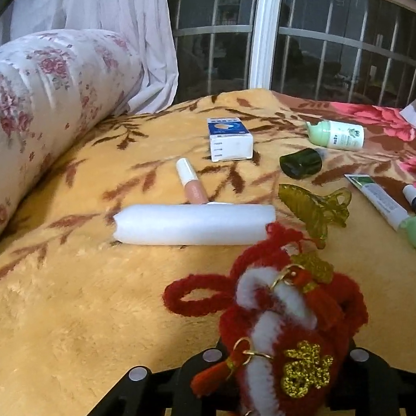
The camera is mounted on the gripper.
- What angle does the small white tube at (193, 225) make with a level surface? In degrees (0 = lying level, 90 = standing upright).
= 5°
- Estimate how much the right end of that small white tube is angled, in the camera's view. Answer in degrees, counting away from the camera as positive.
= -7
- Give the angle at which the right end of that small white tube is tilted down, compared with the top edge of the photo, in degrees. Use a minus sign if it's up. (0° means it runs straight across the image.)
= 1
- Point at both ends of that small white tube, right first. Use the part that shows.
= (275, 227) and (113, 225)
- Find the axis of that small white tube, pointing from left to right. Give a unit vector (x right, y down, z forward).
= x=1.00, y=0.03, z=-0.06
